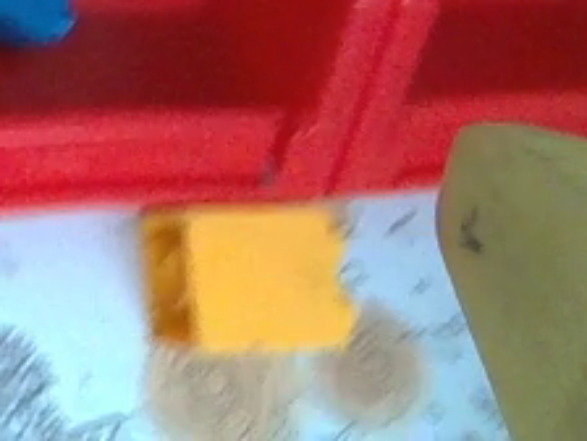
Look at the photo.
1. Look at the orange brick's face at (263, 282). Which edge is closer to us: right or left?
the left edge
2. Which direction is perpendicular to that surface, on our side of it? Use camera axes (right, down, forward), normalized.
(0.45, -0.06, -0.89)
